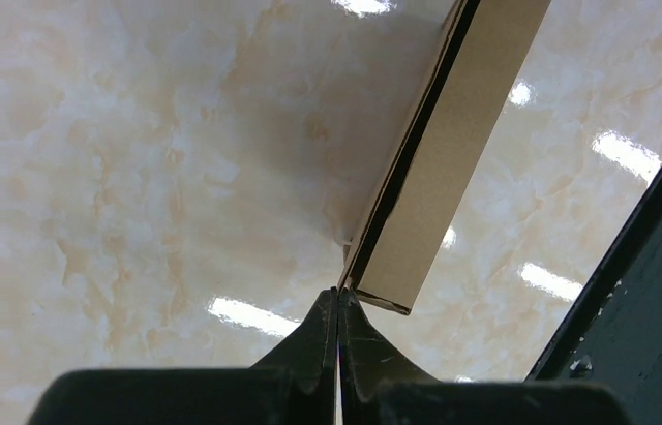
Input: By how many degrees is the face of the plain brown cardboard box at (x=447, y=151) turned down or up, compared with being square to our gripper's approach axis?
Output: Up by 36°.
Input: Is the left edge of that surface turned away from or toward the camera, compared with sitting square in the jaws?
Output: Toward the camera.
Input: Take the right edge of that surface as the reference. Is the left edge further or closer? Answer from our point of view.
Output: Closer.
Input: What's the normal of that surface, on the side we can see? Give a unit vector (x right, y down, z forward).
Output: [0.18, 0.15, -0.97]
